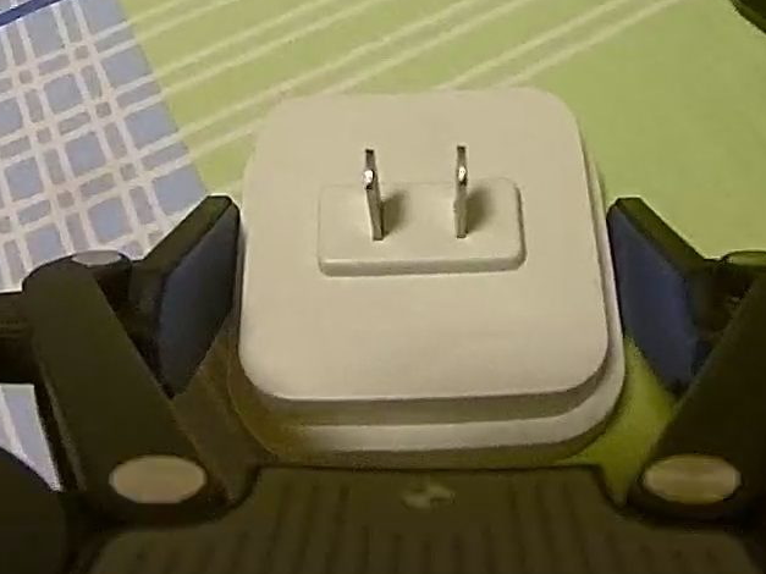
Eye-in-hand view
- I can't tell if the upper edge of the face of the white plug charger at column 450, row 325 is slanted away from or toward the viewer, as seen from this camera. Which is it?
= Away
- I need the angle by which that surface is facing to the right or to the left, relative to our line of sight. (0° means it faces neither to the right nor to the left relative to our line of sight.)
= 1° left
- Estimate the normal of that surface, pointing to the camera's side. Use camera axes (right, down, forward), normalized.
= [-0.07, -0.43, -0.90]
